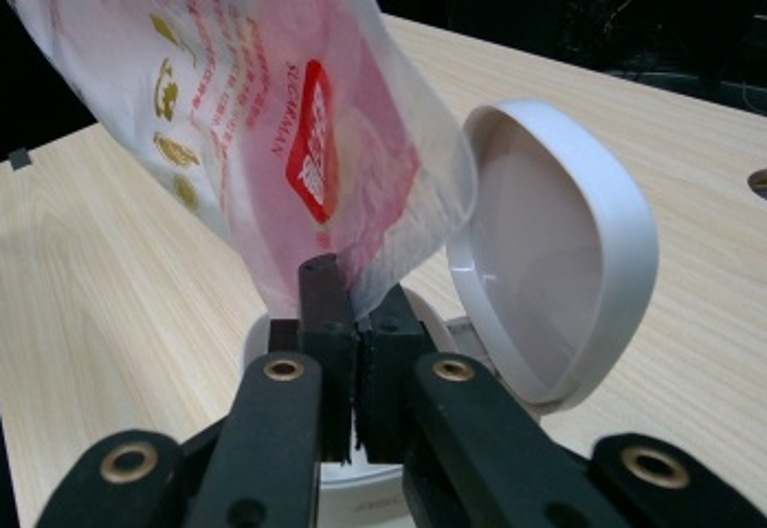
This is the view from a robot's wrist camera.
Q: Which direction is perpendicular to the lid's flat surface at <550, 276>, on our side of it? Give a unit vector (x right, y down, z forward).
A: (-0.98, 0.08, -0.17)
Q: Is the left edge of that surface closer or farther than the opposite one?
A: farther
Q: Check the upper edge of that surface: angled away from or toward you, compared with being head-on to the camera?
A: toward
